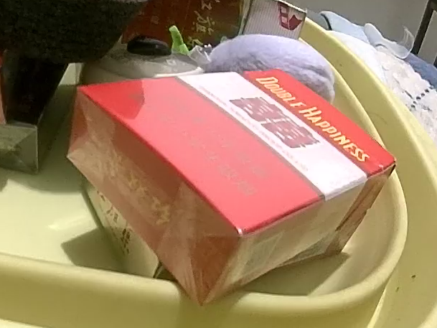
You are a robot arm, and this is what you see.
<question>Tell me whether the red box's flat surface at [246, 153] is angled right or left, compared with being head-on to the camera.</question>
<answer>right</answer>
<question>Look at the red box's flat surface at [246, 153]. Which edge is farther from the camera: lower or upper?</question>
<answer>the upper edge</answer>
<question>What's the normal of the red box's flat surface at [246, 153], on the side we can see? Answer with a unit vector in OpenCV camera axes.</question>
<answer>(0.36, -0.77, -0.53)</answer>
